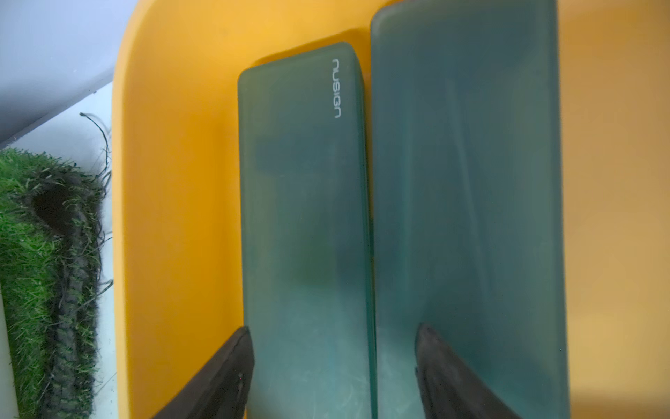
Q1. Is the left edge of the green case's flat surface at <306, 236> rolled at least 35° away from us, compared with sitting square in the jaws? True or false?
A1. false

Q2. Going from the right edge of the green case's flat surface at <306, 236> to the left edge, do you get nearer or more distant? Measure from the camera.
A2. more distant

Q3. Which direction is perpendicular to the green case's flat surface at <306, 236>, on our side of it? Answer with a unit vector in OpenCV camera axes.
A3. (-0.24, -0.05, -0.97)

